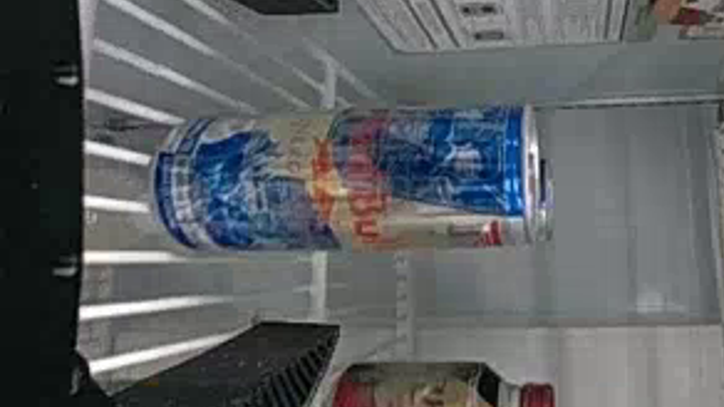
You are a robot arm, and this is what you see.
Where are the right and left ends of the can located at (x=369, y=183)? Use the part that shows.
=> (x=549, y=182) and (x=152, y=184)
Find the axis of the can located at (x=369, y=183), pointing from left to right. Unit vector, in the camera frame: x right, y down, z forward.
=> x=0.93, y=0.01, z=-0.36
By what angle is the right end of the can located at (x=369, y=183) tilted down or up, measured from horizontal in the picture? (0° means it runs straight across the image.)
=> 0°.
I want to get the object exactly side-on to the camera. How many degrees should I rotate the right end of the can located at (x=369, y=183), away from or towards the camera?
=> Turn it 23° away from the camera.
